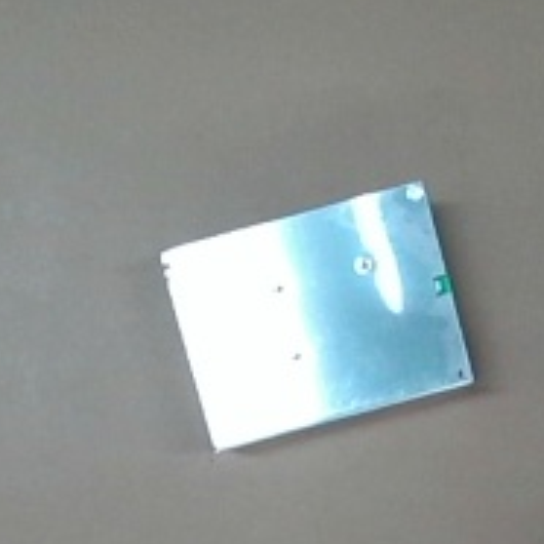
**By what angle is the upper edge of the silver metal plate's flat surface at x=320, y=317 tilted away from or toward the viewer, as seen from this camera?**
5° away from the viewer

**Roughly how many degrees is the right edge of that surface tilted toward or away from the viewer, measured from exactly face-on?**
3° toward the viewer

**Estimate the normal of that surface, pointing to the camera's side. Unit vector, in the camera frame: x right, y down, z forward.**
x=-0.10, y=-0.12, z=-0.99

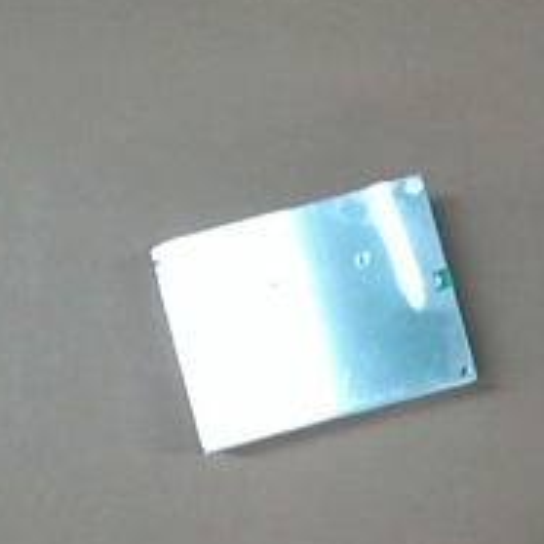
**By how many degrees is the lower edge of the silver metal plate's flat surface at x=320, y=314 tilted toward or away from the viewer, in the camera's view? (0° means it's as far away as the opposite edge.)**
5° toward the viewer

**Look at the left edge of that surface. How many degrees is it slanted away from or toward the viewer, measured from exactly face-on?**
5° away from the viewer

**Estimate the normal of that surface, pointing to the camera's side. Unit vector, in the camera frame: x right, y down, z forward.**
x=-0.12, y=-0.12, z=-0.99

